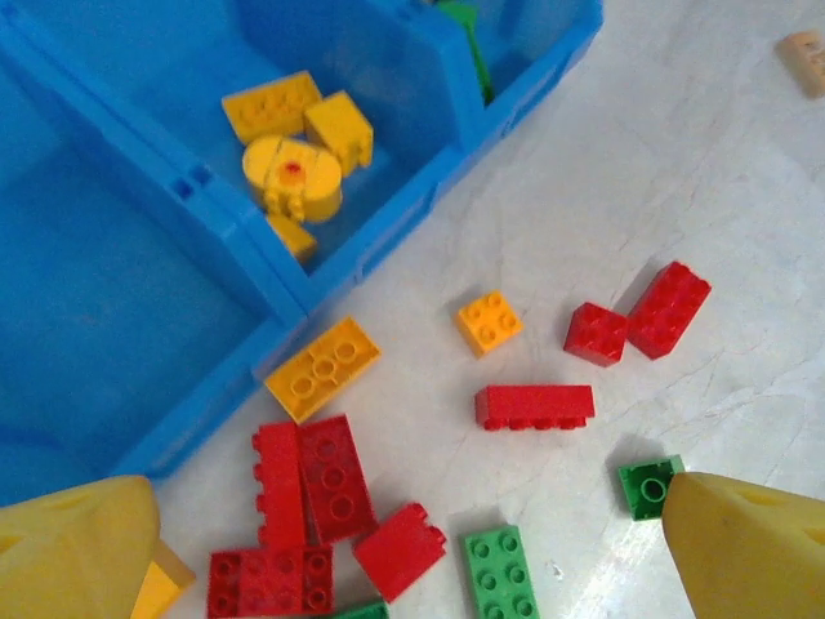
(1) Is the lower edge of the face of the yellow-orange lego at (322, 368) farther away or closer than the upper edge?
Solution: closer
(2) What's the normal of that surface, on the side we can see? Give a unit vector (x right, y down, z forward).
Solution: (0.15, -0.28, -0.95)
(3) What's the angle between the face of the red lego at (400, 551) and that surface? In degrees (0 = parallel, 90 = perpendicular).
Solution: 3 degrees
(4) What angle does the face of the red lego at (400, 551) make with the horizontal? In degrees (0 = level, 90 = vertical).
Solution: 0 degrees
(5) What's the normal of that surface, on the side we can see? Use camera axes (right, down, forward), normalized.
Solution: (0.12, -0.32, -0.94)
